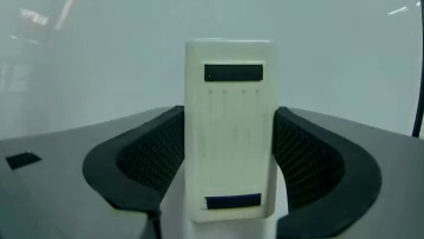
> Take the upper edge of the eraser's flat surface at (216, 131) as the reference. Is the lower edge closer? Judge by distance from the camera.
no
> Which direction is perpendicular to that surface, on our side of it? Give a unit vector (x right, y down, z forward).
[-0.06, 0.31, -0.95]
